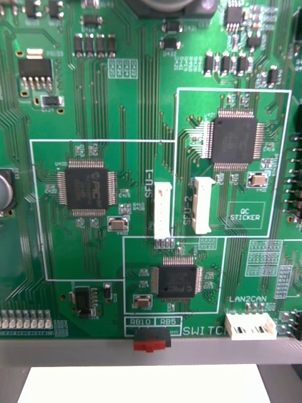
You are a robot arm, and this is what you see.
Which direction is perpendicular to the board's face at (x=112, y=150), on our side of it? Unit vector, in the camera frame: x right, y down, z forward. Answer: (0.04, 0.28, -0.96)
